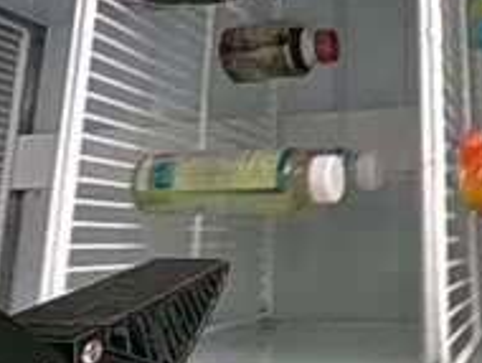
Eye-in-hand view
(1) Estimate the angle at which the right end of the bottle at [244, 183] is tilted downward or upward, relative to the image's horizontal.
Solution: 1° upward
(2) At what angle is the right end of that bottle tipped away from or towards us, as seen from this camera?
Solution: 28° towards us
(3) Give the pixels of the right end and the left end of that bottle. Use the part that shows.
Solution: [344, 181] and [133, 184]
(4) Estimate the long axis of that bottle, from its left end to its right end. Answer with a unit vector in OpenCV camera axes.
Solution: (0.89, 0.00, -0.45)
